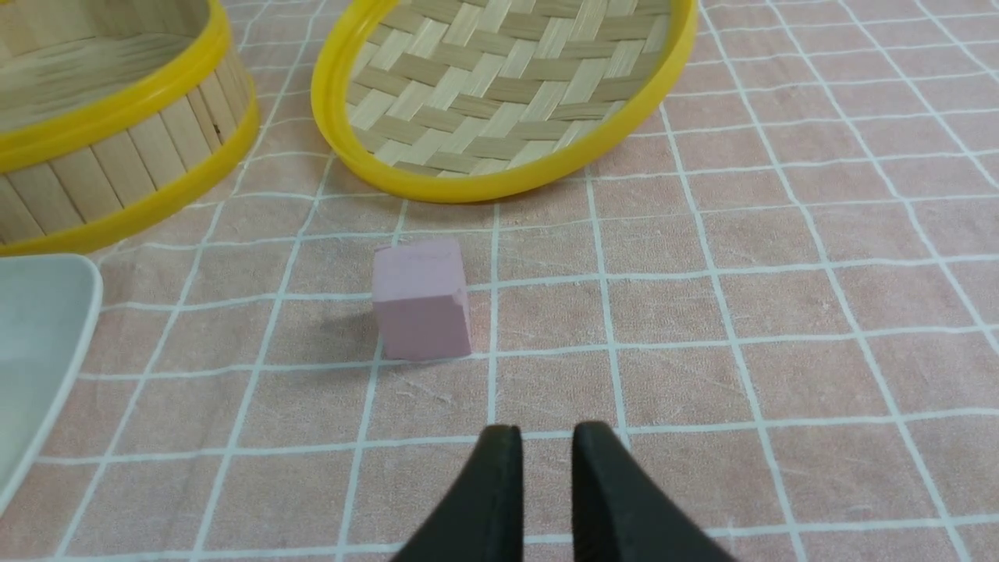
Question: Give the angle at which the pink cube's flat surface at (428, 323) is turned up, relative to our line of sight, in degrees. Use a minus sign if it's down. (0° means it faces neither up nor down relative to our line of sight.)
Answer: -46

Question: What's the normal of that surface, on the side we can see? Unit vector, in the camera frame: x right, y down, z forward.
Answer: [0.03, 0.68, -0.74]

